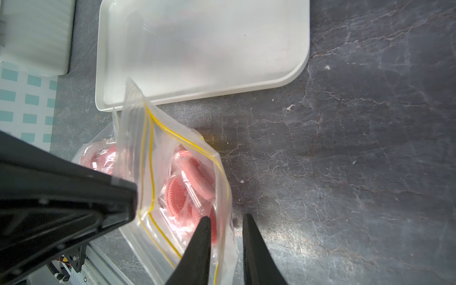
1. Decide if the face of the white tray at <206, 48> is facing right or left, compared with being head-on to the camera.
left
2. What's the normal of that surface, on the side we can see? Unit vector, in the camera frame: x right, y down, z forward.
[-0.46, -0.02, -0.89]
